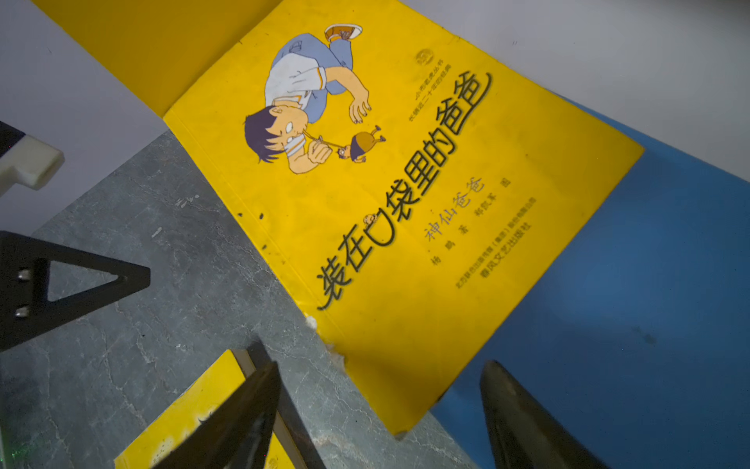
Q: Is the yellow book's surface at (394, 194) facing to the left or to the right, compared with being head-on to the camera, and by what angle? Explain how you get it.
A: Normal (right, down, forward): [-0.21, -0.27, -0.94]
Result: 9° to the left
